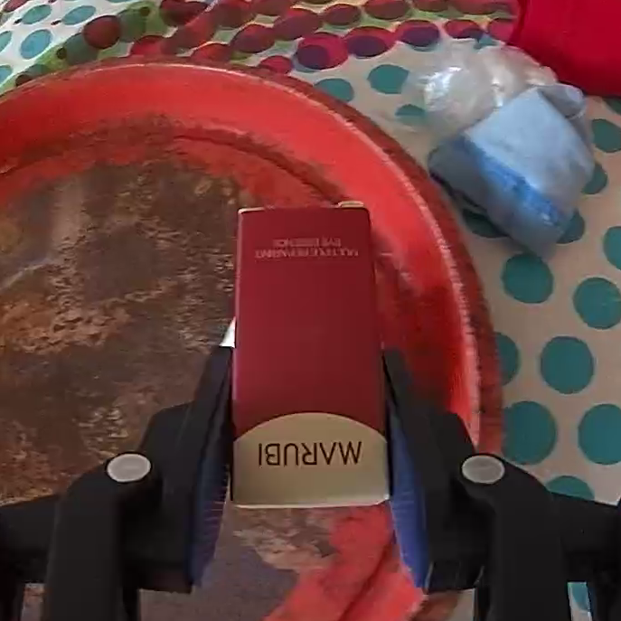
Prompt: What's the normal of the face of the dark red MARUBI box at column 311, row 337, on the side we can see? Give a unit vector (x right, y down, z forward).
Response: (-0.01, -0.35, -0.94)

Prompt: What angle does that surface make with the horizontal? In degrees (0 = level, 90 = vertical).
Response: 7°.

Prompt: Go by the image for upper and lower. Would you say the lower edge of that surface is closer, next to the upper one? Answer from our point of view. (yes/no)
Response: Yes.

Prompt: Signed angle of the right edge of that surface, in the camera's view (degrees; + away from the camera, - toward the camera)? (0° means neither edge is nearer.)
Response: 0

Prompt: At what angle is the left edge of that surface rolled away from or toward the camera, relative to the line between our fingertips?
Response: 2° away.

